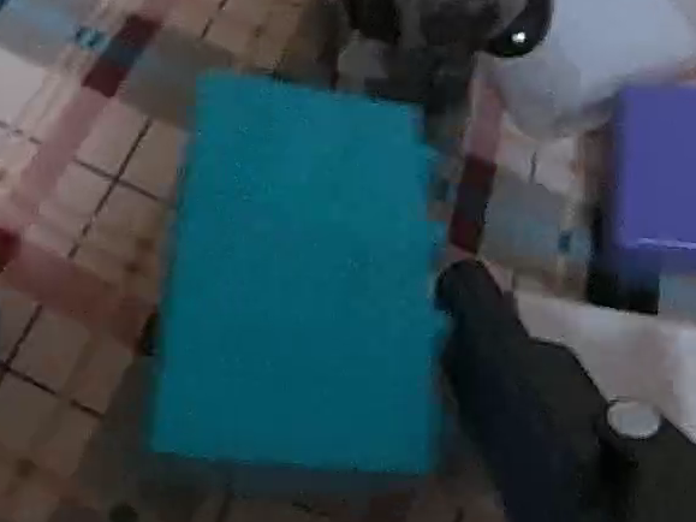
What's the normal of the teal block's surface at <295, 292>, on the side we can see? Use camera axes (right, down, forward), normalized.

x=0.25, y=-0.40, z=-0.88

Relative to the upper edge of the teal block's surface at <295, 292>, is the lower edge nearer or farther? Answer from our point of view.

Nearer

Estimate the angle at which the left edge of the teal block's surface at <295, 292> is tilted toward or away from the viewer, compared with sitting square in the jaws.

4 degrees toward

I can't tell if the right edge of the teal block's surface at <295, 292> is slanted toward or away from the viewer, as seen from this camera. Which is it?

Away

